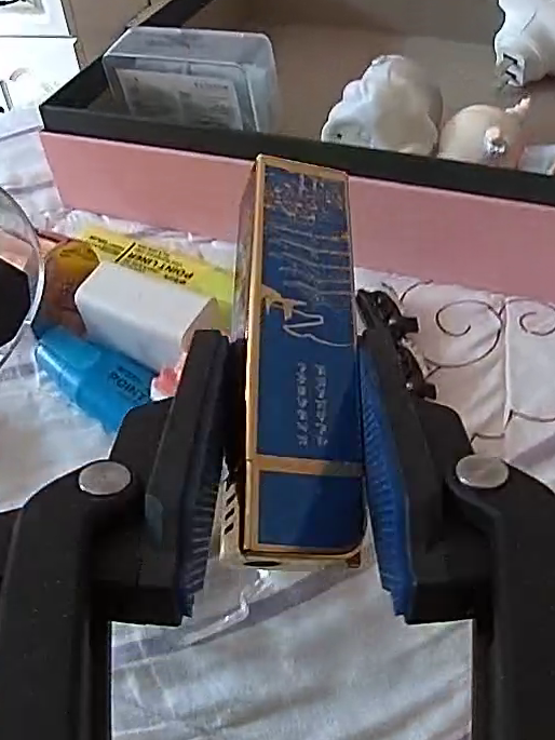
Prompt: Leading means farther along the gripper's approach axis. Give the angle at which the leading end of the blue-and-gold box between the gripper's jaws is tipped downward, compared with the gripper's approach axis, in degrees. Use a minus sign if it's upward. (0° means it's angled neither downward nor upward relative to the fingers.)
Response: -37

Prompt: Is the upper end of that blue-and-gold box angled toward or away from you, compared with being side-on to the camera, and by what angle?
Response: Away from me by 26°.

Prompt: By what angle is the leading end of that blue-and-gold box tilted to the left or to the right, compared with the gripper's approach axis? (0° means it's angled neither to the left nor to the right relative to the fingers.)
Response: To the left by 2°.

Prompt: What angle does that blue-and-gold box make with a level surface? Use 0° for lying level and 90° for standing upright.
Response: 15°.

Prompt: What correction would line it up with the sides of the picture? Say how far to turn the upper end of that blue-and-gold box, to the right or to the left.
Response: Turn it to the right by 3°.

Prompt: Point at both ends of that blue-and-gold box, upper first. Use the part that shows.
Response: column 288, row 155 and column 307, row 562

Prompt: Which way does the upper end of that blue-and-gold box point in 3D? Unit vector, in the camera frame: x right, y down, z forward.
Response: (-0.03, -0.92, 0.39)

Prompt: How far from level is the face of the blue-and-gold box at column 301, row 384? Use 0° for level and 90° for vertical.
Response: 30°.

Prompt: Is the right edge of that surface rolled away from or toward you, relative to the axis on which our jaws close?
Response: Away from me.

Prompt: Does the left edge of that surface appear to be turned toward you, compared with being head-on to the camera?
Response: Yes.

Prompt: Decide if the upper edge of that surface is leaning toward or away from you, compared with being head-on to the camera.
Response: Away from me.

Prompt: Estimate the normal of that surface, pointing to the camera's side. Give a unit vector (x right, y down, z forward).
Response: (0.36, -0.37, -0.86)

